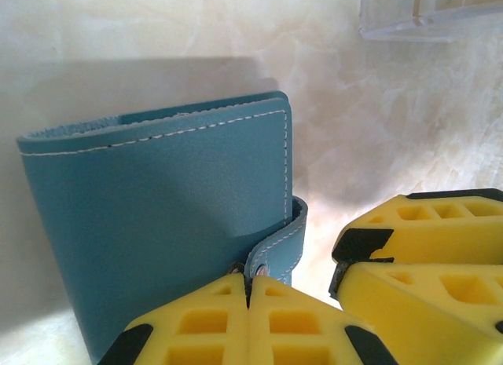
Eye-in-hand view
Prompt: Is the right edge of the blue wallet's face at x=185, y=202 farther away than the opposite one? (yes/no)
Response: Yes.

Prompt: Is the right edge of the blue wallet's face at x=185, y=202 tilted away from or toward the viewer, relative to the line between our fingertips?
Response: Away.

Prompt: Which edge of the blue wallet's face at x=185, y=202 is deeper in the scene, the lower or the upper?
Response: Lower.

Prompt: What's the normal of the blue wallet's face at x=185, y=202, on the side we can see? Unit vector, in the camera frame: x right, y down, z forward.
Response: [0.58, 0.26, -0.78]

